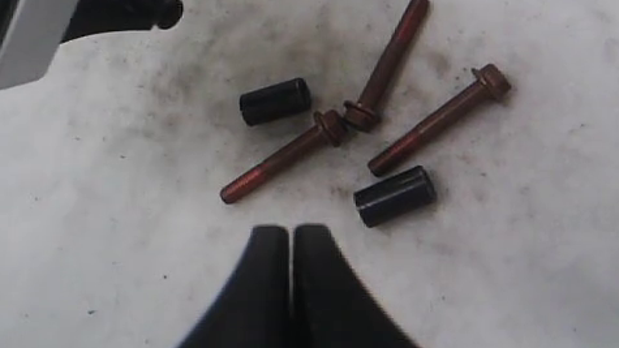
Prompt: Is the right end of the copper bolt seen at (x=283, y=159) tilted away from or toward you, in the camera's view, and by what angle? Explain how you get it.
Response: Ends: right (x=342, y=119); left (x=223, y=200)
Axis, left to right (right, down, forward): x=0.79, y=-0.53, z=-0.30
Result: Toward by 19°.

